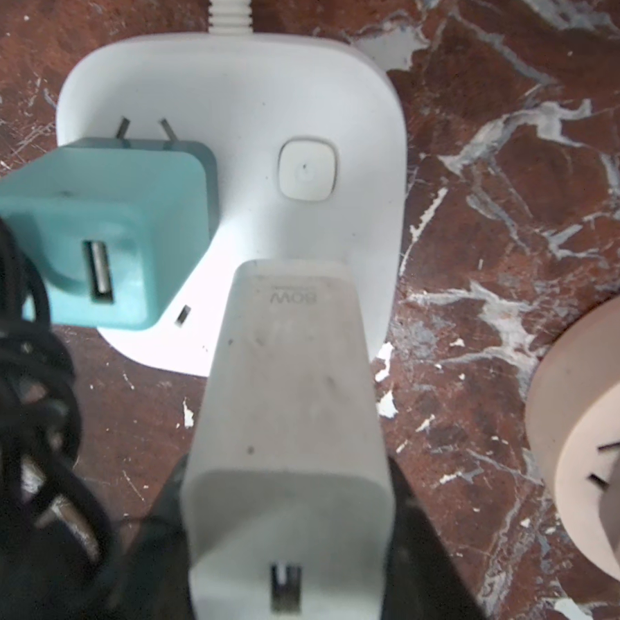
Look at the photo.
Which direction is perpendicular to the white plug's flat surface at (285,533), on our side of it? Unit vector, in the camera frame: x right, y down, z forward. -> x=0.02, y=0.53, z=-0.85
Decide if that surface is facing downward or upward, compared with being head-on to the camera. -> Downward
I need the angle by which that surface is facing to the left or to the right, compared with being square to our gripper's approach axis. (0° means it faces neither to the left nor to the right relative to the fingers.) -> 2 degrees to the left
